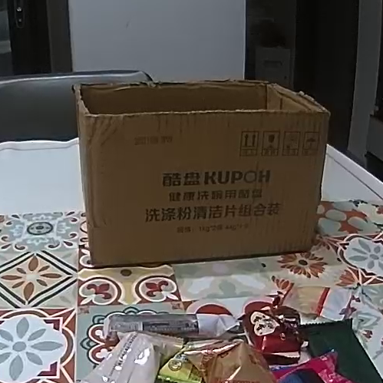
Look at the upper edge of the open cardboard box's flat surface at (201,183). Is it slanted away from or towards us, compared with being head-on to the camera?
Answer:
towards us
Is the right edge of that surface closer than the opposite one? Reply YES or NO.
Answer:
NO
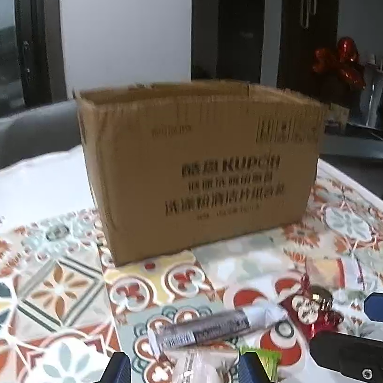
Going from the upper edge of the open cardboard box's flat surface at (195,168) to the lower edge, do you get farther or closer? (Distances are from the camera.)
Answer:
farther
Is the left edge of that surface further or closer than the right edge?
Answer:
closer
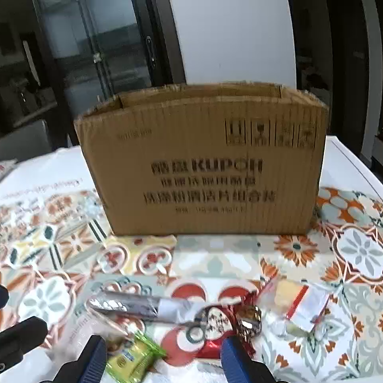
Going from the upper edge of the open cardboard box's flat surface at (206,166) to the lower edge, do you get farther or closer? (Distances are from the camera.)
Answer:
farther
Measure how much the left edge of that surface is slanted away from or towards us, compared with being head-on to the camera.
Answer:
2 degrees away from us
